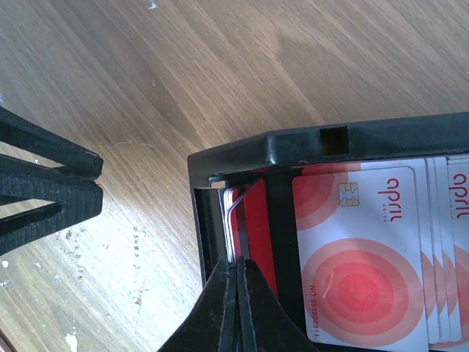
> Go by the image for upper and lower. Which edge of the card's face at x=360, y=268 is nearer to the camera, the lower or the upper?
The upper edge.
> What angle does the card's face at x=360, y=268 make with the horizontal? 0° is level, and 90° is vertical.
2°.
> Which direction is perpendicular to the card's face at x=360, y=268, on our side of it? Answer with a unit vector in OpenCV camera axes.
(-0.19, 0.08, -0.98)
